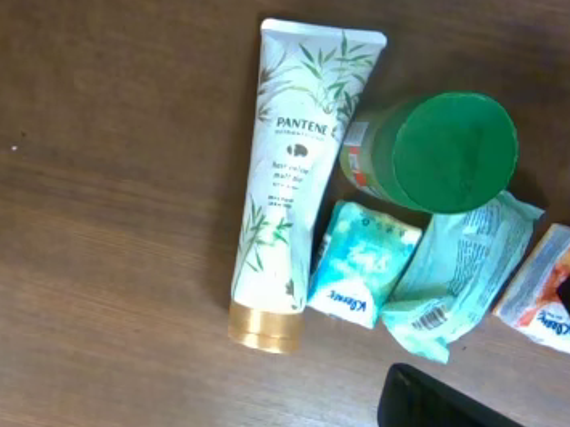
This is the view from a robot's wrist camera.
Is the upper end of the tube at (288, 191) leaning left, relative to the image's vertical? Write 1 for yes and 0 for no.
0
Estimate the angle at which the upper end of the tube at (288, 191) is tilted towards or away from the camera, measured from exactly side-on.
3 degrees away.
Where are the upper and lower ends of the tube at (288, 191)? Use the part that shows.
(322, 25) and (254, 348)
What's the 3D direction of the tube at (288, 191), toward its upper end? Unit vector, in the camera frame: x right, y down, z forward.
[0.20, -0.98, 0.00]
